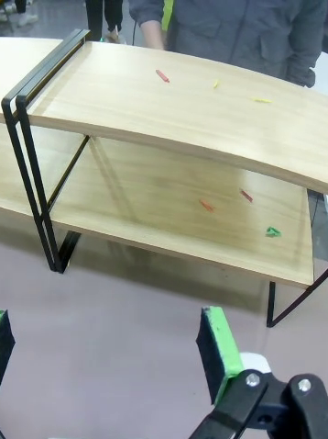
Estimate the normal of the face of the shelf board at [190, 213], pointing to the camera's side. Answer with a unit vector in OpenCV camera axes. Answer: [0.13, -0.60, -0.79]
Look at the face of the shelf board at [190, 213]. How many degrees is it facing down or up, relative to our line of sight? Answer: 39° up.
